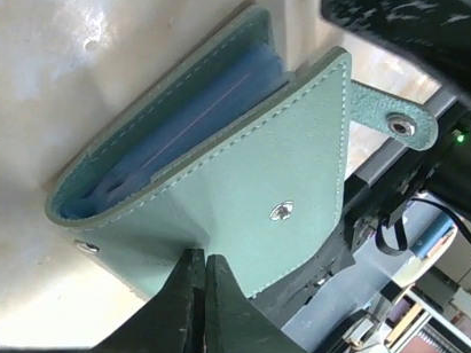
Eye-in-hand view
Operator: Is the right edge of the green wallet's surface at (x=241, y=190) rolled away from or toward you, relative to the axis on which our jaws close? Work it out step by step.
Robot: Normal (right, down, forward): (0.50, 0.68, -0.54)
Line between the fingertips: (1.00, 0.00, 0.07)
Result: Away.
